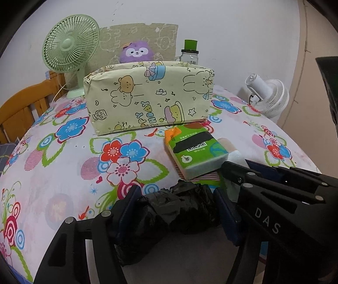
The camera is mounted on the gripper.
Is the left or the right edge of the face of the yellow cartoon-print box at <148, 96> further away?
Right.
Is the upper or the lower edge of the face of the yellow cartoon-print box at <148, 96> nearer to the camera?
Upper.
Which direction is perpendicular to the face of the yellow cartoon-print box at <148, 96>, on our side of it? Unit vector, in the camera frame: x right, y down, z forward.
[0.28, 0.62, -0.73]
